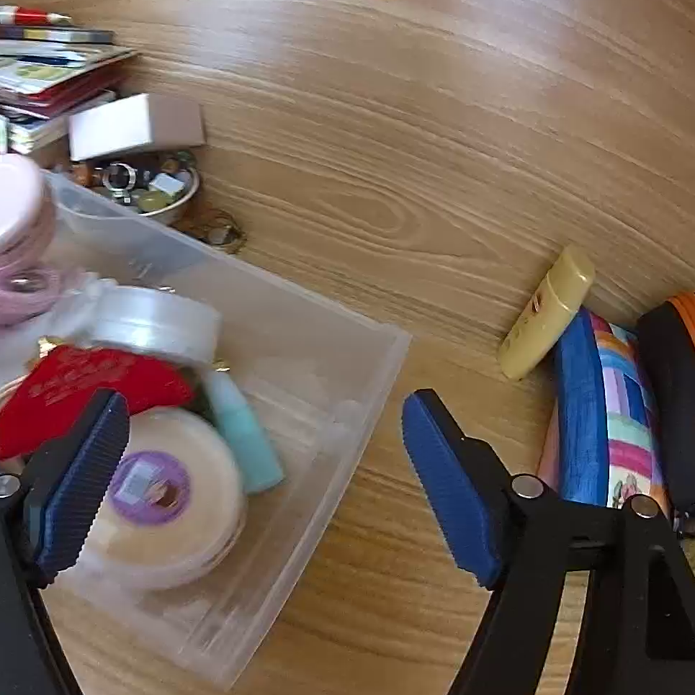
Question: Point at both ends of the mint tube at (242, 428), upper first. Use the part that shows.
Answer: (209, 370) and (275, 486)

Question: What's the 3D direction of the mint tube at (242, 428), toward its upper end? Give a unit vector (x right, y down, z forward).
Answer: x=-0.57, y=-0.72, z=0.41

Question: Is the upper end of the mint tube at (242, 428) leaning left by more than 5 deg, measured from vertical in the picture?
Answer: yep

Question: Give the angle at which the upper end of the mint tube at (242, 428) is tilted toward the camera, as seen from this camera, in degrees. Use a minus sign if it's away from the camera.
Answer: -23

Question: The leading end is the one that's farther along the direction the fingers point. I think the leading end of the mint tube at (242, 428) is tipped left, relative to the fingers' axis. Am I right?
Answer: yep

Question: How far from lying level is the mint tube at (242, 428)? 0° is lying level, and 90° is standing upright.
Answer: 1 deg

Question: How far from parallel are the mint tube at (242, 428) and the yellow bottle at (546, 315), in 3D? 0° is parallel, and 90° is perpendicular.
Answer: 88 deg

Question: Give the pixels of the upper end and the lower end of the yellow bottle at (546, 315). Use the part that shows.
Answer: (584, 252) and (504, 375)

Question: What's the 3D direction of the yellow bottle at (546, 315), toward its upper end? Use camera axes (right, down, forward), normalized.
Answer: x=0.27, y=-0.67, z=-0.69

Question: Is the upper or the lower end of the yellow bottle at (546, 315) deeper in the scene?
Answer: lower

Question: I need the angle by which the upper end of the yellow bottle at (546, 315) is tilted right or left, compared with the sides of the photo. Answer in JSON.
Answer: {"direction": "right", "degrees": 33}

